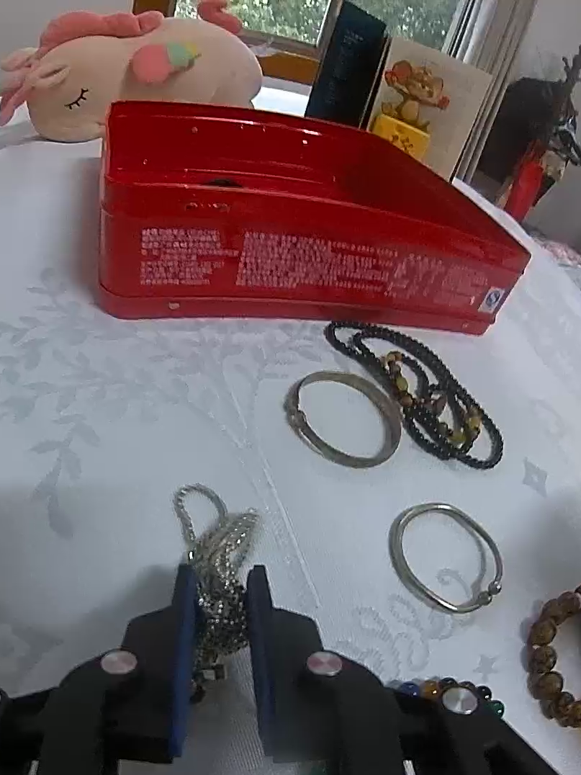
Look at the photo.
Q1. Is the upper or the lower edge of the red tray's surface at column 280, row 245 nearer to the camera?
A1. upper

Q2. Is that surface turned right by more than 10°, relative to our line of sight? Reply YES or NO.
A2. YES

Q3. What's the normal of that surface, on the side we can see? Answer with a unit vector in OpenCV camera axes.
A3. x=0.29, y=0.71, z=-0.64

